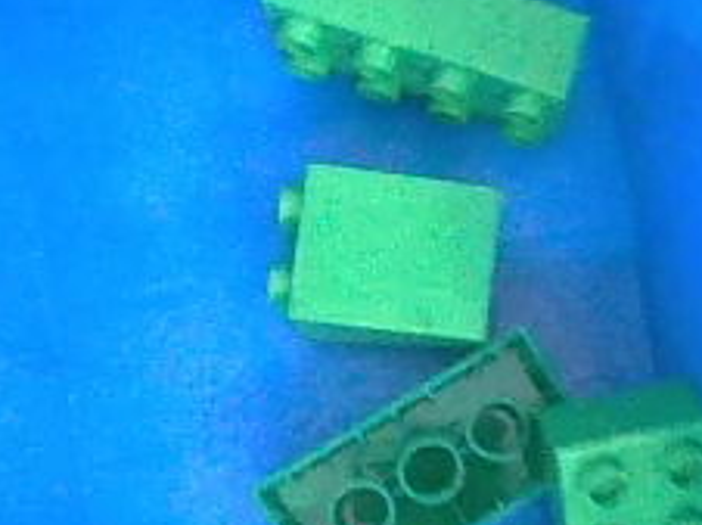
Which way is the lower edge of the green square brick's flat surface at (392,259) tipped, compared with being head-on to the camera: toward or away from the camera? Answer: toward the camera
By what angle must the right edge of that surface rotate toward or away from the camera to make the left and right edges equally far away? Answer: turn it away from the camera by 2°
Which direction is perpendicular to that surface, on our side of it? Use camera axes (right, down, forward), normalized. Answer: x=-0.07, y=-0.17, z=-0.98
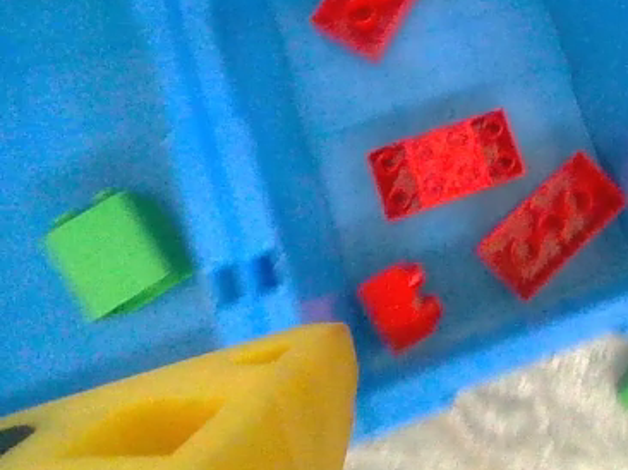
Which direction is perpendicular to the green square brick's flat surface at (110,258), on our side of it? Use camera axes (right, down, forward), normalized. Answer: x=-0.16, y=-0.02, z=-0.99
